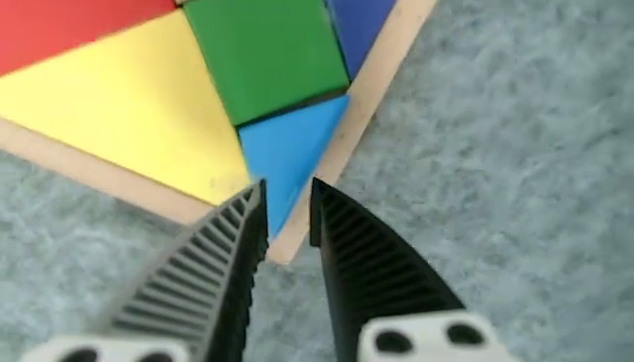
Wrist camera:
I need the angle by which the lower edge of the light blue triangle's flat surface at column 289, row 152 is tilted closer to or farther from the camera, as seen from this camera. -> 24 degrees farther
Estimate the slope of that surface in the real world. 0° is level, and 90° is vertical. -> 2 degrees
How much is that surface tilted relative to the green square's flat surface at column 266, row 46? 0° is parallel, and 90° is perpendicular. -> 2 degrees
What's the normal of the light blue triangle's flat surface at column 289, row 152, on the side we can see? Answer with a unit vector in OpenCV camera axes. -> [0.04, 0.46, -0.89]
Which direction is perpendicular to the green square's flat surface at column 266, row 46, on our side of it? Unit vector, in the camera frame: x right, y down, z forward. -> [0.03, 0.42, -0.90]
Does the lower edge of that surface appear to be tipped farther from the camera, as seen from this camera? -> Yep
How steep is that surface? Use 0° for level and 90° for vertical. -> 3 degrees
